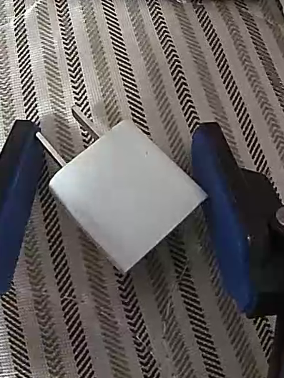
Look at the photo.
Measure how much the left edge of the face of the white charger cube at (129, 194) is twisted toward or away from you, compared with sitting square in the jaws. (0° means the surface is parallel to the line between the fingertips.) 1° toward
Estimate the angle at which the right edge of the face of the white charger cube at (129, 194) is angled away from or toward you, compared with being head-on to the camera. 4° away
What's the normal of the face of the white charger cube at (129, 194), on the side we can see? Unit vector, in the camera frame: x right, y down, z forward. (0.09, -0.14, -0.99)
